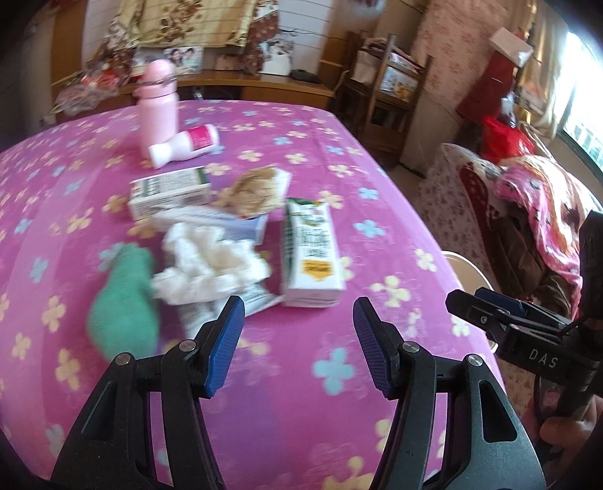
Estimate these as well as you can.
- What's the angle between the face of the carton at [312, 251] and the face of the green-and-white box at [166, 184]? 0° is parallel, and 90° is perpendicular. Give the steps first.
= Normal (right, down, forward): [0.24, -0.65, -0.72]
Other normal: [0.24, -0.63, -0.74]
Result: 2 deg
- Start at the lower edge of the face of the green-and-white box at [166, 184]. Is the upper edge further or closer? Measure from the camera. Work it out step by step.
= Normal (right, down, forward): [0.24, -0.63, -0.74]
Result: further
